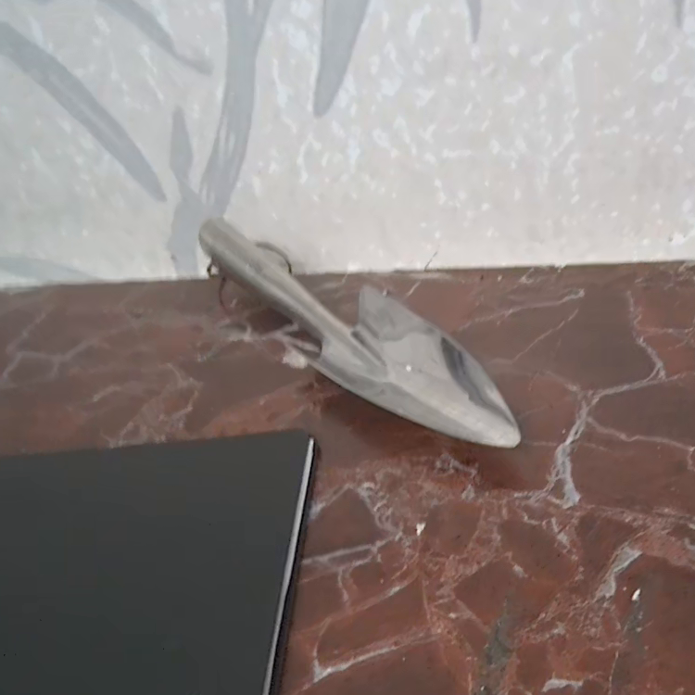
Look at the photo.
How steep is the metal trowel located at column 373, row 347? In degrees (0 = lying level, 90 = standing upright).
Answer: 1 degree
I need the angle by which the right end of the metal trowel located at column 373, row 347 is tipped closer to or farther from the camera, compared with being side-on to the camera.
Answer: 53 degrees closer
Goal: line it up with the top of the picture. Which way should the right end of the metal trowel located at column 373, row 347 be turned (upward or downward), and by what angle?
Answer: turn it 32 degrees up
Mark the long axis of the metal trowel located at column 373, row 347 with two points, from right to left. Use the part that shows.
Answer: column 520, row 438 and column 196, row 237
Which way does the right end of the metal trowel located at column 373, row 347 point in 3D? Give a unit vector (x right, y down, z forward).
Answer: [0.55, 0.33, -0.77]
